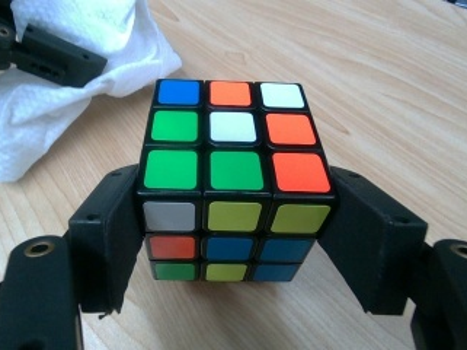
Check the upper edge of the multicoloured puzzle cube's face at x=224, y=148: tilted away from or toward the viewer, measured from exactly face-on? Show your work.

Normal (right, down, forward): (0.12, -0.59, -0.80)
Result: Away

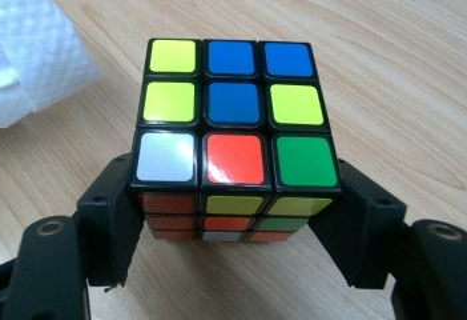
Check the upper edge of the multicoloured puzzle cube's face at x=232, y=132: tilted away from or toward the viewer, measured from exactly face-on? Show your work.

Normal (right, down, forward): (0.17, -0.43, -0.89)
Result: Away

